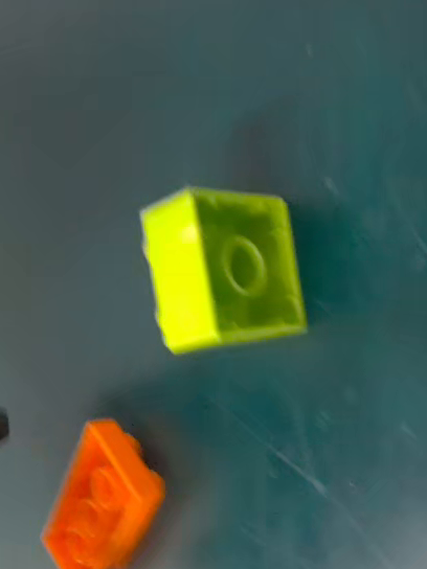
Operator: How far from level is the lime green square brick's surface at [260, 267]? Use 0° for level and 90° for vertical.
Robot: 89°
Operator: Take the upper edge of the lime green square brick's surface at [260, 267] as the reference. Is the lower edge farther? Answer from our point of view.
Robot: no
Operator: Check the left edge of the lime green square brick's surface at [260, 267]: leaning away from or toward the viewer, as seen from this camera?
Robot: toward
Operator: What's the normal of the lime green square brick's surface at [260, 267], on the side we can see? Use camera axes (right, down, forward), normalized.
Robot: [0.64, -0.18, -0.75]
